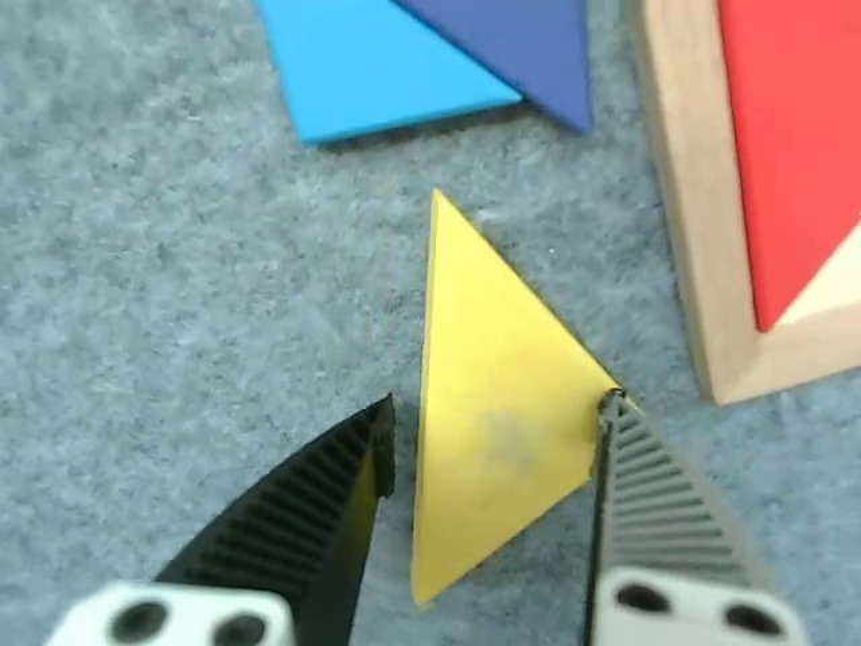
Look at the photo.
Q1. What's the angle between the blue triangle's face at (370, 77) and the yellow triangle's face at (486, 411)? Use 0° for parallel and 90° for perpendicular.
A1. 2°

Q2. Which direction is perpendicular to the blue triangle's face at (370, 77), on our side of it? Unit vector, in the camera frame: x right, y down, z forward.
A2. x=0.03, y=0.45, z=-0.89

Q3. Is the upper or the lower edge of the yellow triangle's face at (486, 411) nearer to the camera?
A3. Upper

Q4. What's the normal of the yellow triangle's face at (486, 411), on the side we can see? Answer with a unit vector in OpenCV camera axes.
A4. x=0.02, y=0.41, z=-0.91

